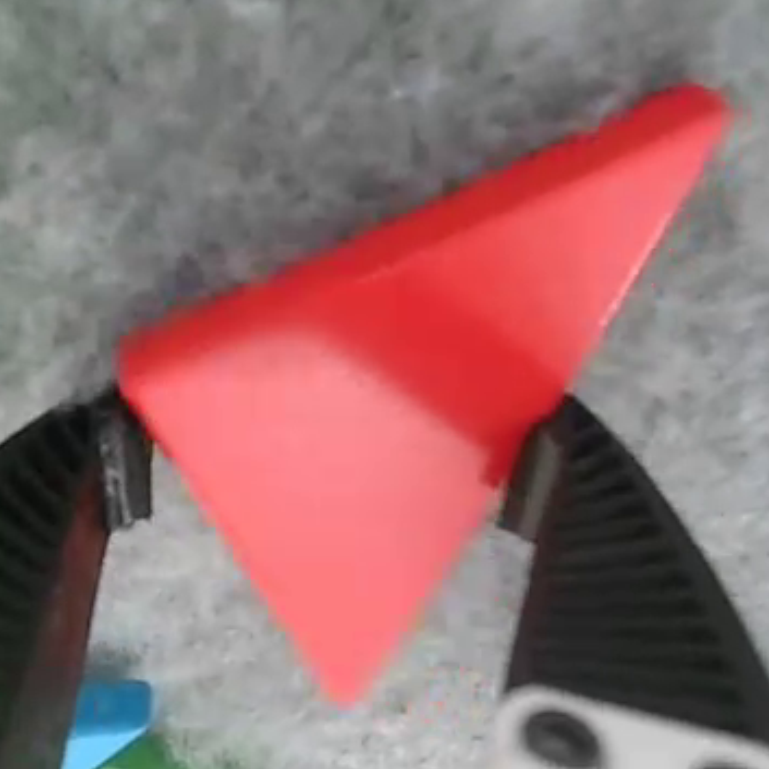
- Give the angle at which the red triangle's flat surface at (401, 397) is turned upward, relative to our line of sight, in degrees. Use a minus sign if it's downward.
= -42
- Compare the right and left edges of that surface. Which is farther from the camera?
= the right edge
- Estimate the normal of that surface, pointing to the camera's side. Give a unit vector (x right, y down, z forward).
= (0.19, 0.64, -0.74)
